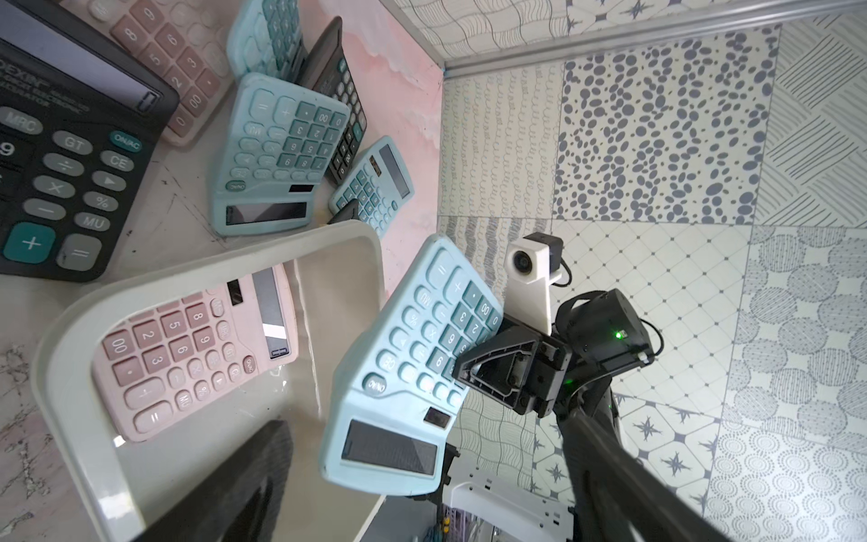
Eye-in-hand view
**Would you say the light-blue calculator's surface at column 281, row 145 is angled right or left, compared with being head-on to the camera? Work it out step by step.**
Normal (right, down, forward): [0.71, 0.69, -0.16]
Result: Right.

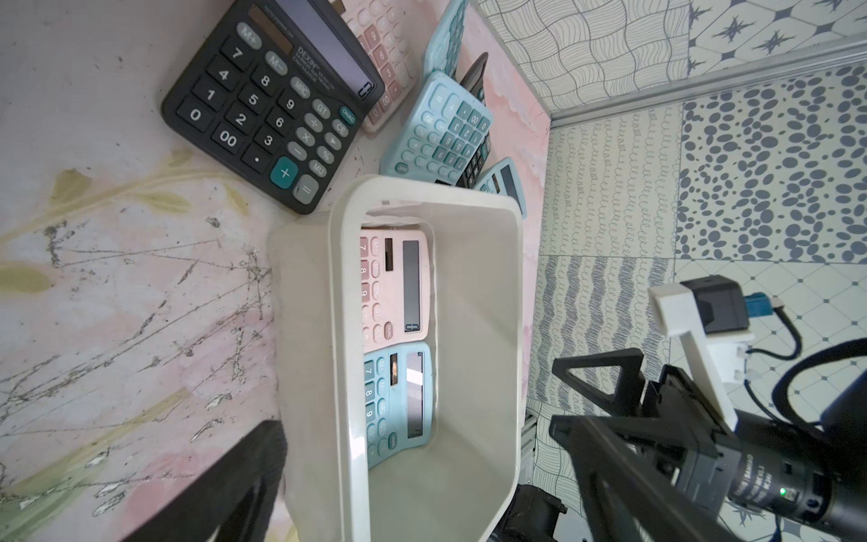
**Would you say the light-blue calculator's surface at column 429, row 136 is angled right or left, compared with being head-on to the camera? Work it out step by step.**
Normal (right, down, forward): [0.56, 0.69, -0.46]
Result: Right.

